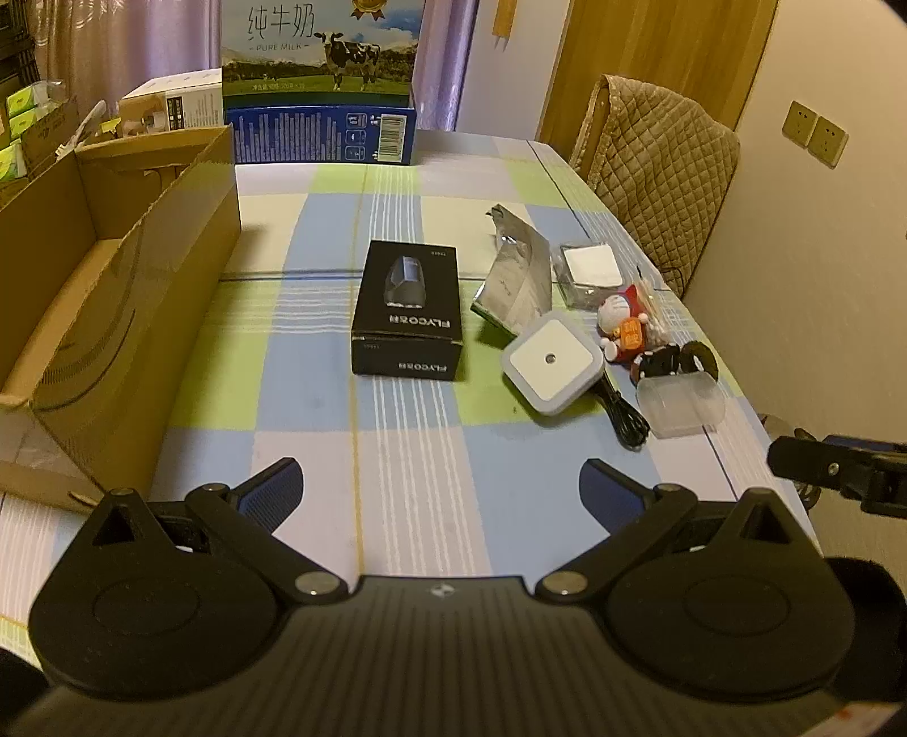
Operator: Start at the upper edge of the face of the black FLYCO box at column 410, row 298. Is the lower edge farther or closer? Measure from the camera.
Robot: Closer
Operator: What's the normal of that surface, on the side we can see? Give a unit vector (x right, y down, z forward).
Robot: [0.16, -0.67, -0.72]
